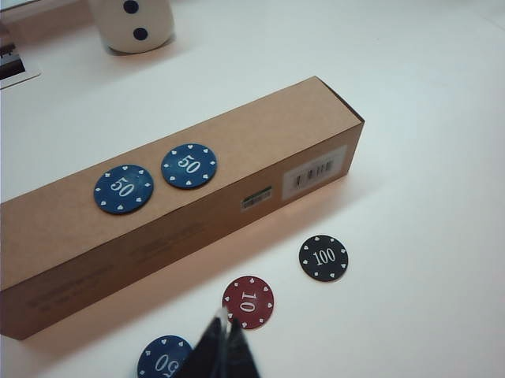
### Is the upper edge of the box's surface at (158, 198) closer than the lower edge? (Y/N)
N

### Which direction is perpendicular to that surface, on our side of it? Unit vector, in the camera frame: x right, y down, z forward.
(-0.03, -0.53, -0.84)

